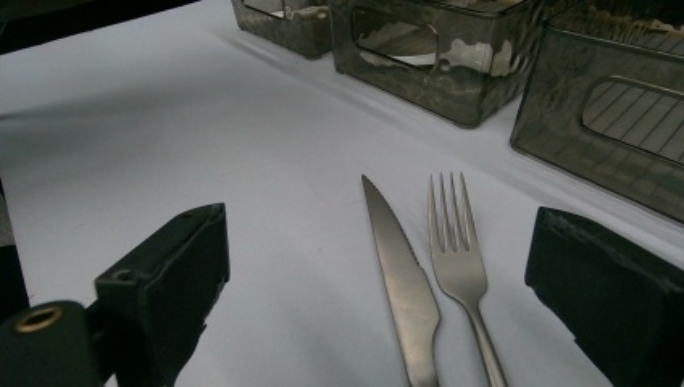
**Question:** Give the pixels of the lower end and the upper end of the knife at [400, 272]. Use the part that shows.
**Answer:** [434, 386] and [370, 174]

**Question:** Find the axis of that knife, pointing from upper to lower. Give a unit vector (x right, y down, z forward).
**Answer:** x=0.14, y=0.70, z=-0.70

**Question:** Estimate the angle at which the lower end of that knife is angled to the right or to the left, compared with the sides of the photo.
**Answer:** right by 17 degrees

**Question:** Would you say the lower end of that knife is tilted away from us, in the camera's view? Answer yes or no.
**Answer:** no

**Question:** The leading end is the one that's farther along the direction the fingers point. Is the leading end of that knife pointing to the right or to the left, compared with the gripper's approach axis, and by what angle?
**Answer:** left by 9 degrees

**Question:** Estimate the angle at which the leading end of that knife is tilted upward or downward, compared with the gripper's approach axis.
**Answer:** up by 27 degrees

